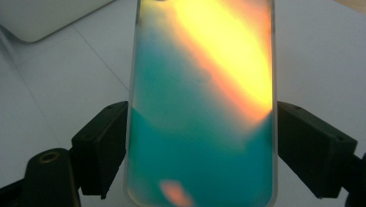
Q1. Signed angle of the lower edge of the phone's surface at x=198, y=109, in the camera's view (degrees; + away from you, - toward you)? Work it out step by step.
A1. Normal (right, down, forward): x=-0.02, y=-0.07, z=-1.00
Result: -2

